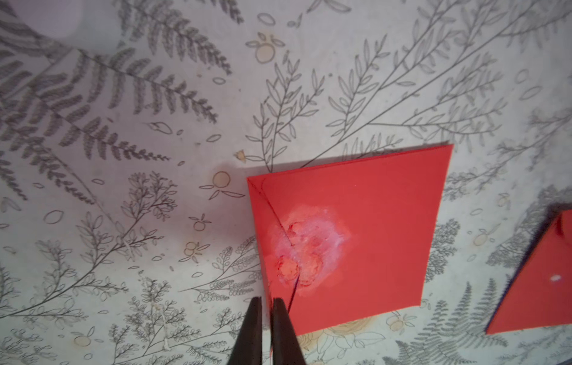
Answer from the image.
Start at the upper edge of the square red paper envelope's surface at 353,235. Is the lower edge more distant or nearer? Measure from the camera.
More distant
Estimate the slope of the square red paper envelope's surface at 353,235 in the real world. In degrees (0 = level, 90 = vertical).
1°
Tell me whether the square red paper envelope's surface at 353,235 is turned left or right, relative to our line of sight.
Right
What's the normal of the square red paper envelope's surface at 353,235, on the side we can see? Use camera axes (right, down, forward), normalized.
(0.18, 0.33, -0.93)
